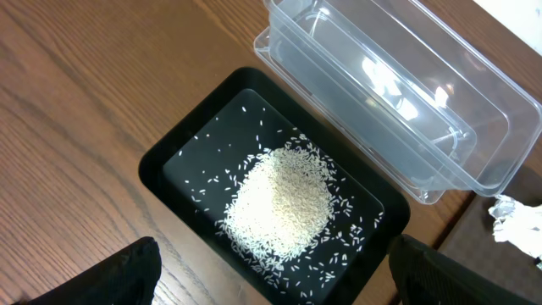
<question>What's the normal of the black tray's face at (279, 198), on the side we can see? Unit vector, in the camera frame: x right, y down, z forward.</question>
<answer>[0.12, -0.22, -0.97]</answer>
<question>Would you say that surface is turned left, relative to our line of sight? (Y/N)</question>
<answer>N</answer>
